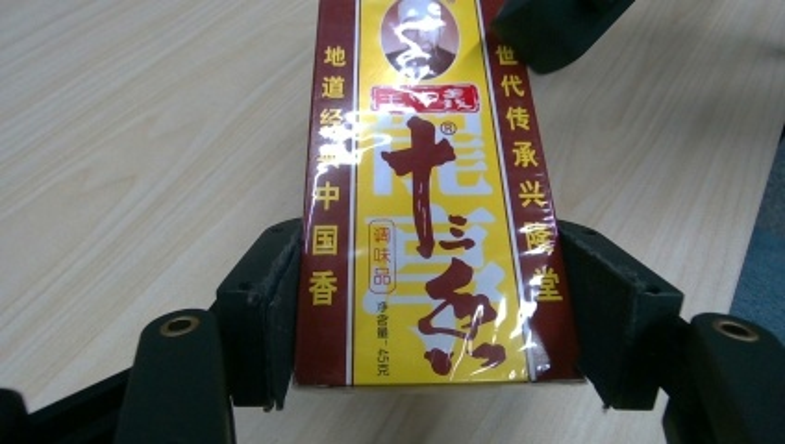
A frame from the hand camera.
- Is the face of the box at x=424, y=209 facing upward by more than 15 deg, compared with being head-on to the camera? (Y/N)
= Y
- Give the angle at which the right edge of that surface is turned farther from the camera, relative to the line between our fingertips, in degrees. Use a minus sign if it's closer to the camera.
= 1
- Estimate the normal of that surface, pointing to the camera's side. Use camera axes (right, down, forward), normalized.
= (0.02, -0.39, -0.92)
